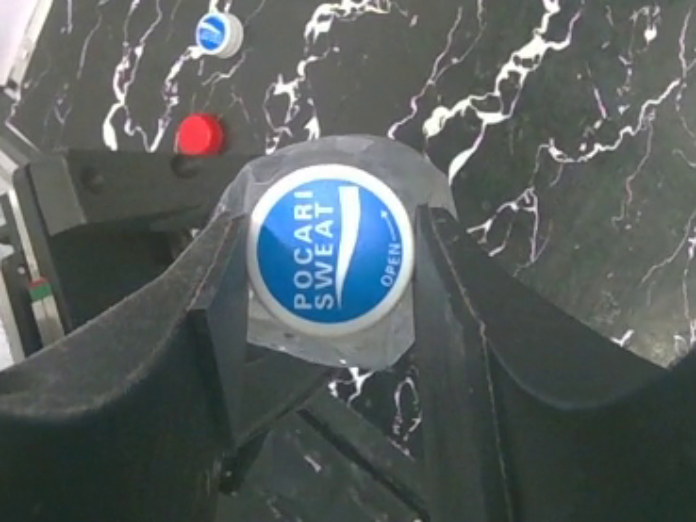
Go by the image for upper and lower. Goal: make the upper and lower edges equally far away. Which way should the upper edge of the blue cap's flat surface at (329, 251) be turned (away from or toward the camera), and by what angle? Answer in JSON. {"turn": "away", "degrees": 4}
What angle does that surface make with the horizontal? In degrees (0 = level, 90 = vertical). 26°.
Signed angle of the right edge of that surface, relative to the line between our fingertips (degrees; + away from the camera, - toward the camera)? -5
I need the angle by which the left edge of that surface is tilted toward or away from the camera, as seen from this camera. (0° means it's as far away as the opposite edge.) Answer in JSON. {"direction": "away", "degrees": 5}
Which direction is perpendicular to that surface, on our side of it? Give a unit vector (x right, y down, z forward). [-0.07, 0.09, -0.99]
